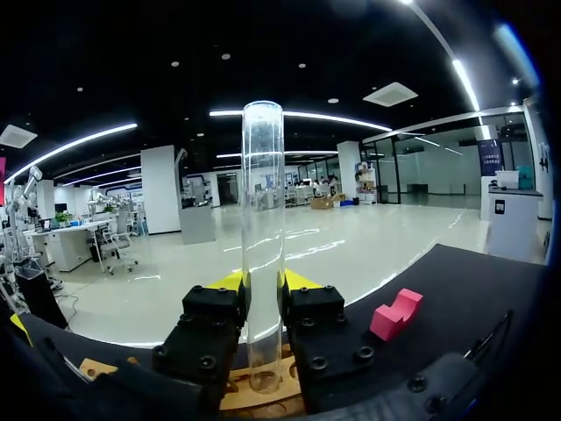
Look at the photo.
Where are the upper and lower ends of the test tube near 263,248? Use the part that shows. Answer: 262,101 and 266,392
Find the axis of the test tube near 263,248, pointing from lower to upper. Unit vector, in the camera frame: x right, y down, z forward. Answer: [-0.01, -1.00, 0.00]
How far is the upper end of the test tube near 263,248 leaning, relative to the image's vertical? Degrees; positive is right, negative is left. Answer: -1
